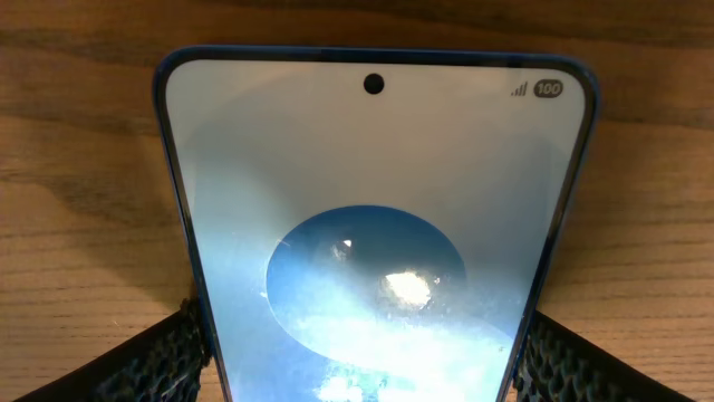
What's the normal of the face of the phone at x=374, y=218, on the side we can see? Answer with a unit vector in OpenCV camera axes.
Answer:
(-0.02, 0.42, -0.91)
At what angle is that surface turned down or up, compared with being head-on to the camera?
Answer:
27° down.
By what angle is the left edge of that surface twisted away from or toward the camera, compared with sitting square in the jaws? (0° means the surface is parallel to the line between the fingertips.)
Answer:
0°.
